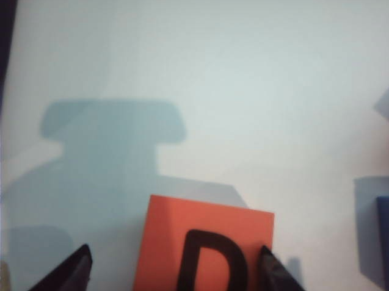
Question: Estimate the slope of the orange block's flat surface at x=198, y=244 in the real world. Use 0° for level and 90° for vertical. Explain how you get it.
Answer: Normal (right, down, forward): [-0.05, -0.30, -0.95]
Up: [-0.11, -0.14, -0.98]
Result: 10 deg

